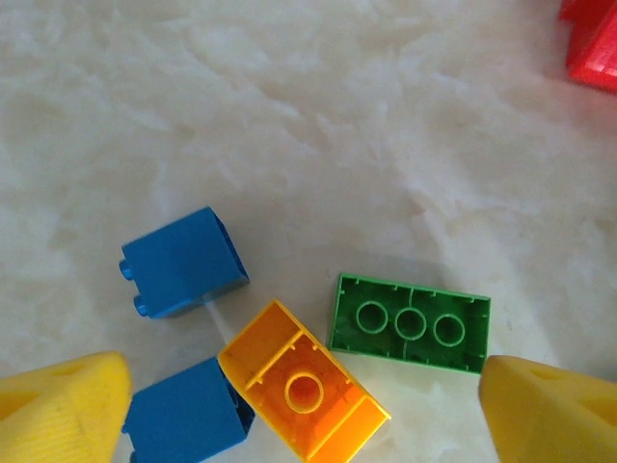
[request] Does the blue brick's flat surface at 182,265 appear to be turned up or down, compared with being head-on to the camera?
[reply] Up
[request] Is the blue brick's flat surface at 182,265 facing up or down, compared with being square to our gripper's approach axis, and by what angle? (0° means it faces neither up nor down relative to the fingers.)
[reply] 39 degrees up
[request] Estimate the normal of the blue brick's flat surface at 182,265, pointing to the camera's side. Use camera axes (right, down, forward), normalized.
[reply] x=0.02, y=-0.23, z=-0.97
